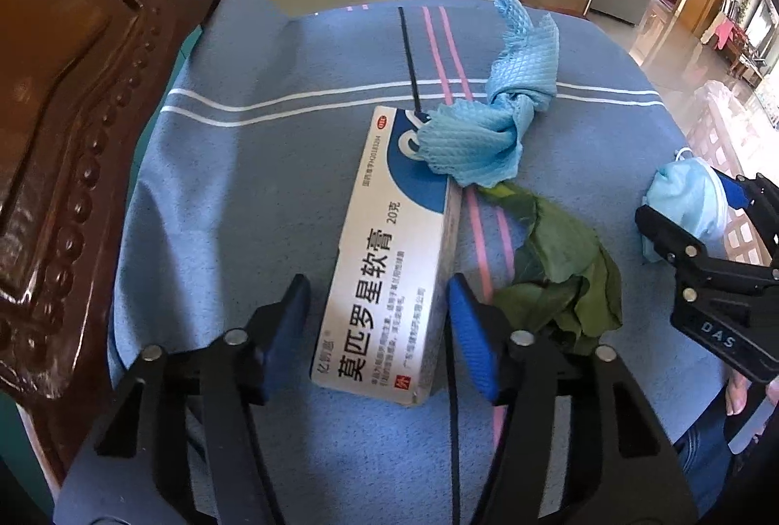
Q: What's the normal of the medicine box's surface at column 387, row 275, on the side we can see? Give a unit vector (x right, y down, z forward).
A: x=-0.07, y=-0.22, z=-0.97
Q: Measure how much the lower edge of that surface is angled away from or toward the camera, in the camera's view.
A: 10 degrees toward.
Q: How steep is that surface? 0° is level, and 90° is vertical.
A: 3 degrees.
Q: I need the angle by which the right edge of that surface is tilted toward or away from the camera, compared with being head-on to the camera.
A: 4 degrees toward.
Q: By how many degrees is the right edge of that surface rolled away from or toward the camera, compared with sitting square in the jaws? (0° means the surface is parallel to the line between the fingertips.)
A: 7 degrees toward.
